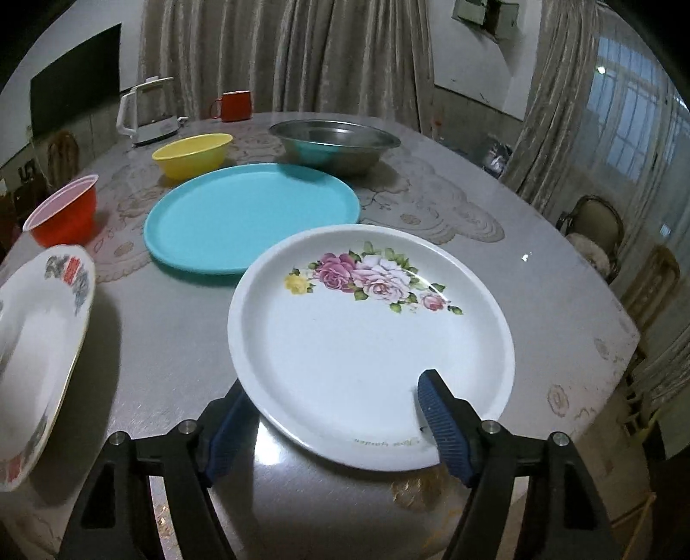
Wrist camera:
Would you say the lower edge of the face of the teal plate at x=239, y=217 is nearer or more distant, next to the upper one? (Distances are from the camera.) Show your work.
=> Normal (right, down, forward): [0.14, -0.71, -0.69]
Result: Nearer
